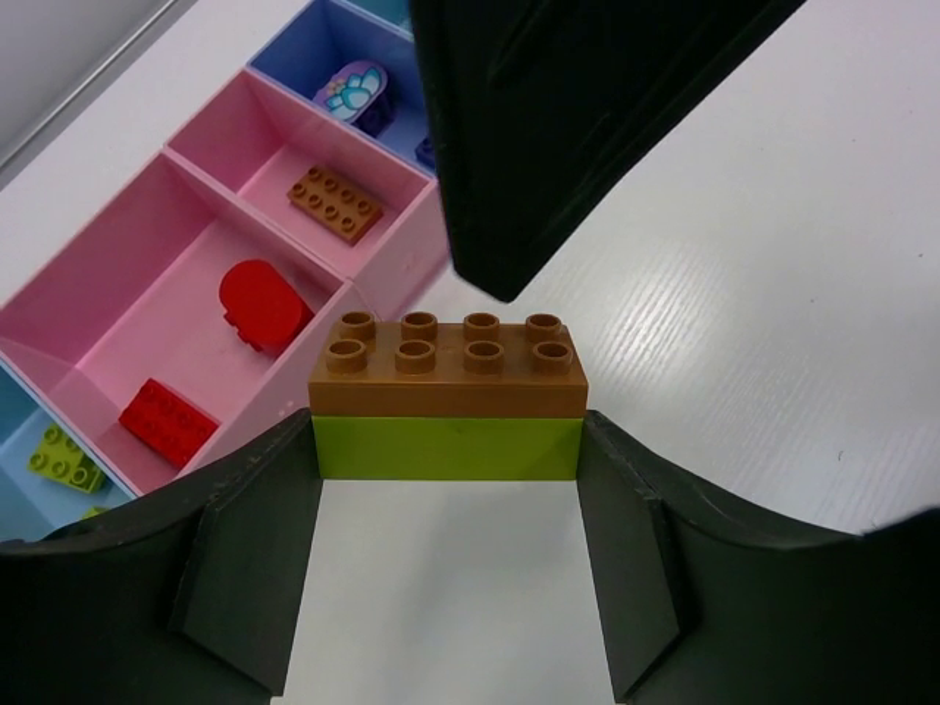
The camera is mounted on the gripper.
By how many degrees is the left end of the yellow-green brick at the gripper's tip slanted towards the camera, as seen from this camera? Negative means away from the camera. 0
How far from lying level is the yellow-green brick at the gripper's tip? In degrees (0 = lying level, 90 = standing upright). 9 degrees.
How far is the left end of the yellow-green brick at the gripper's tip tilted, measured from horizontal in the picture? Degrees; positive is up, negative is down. 1
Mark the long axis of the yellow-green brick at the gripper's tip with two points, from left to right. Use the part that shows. column 311, row 447 and column 582, row 453
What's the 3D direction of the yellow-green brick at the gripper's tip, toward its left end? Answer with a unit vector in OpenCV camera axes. x=-1.00, y=-0.03, z=-0.03
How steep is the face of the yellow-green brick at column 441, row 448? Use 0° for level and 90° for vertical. 46 degrees.
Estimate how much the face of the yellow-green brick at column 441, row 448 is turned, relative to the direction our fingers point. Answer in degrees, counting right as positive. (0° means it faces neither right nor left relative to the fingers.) 1
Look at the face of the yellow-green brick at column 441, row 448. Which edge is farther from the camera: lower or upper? Lower.
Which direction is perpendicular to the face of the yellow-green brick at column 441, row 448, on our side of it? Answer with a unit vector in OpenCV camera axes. x=0.01, y=0.43, z=-0.90
